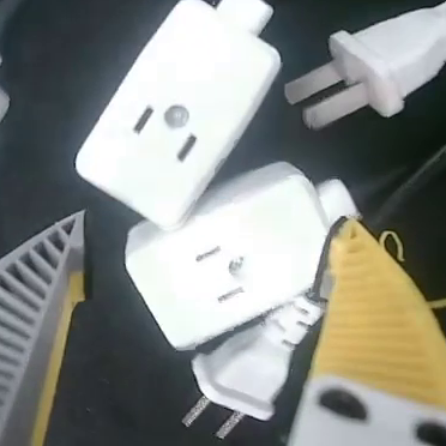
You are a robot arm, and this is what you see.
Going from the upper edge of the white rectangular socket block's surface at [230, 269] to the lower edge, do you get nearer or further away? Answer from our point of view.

Further away.

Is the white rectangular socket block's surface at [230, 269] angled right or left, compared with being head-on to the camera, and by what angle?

7° right.

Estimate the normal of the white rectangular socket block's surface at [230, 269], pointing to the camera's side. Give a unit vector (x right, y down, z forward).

(0.11, 0.35, -0.93)

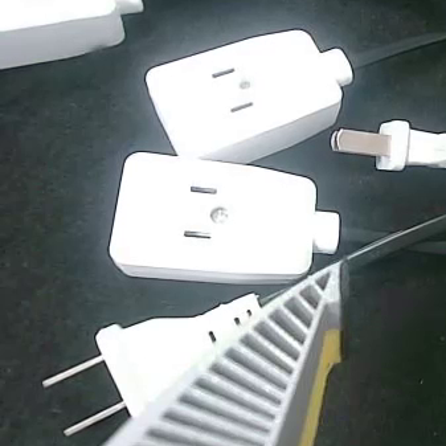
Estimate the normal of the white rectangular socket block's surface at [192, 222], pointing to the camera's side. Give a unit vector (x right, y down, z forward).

(-0.01, -0.25, -0.97)

